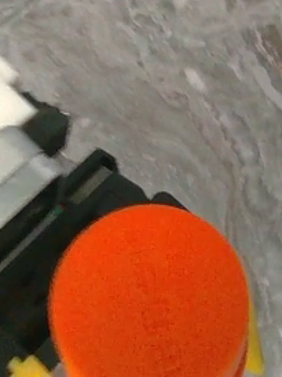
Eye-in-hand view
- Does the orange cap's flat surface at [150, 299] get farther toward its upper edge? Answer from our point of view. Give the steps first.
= Normal (right, down, forward): x=-0.05, y=-0.50, z=-0.86
Result: Yes.
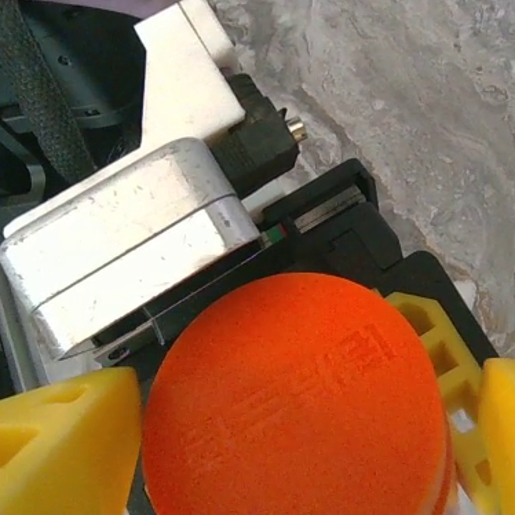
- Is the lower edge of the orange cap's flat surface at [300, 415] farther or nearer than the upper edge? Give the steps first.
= Normal (right, down, forward): x=-0.25, y=-0.46, z=-0.85
Result: Nearer.
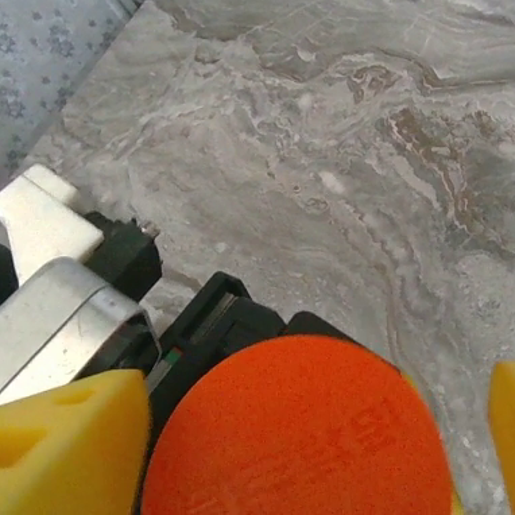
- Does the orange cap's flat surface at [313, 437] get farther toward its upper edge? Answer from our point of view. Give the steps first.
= Normal (right, down, forward): x=-0.15, y=-0.52, z=-0.84
Result: Yes.
